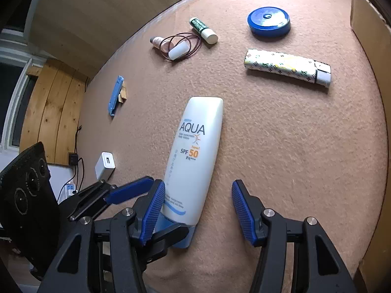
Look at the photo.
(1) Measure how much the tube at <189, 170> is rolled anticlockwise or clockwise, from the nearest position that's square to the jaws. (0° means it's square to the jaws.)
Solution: Clockwise by 16°
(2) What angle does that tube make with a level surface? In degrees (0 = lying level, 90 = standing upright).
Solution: 5°
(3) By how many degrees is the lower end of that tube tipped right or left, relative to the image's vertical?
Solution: Left by 16°
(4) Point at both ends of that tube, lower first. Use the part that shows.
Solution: <168, 244> and <210, 95>
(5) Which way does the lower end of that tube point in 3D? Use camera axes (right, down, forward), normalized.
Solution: (-0.27, 0.96, -0.05)
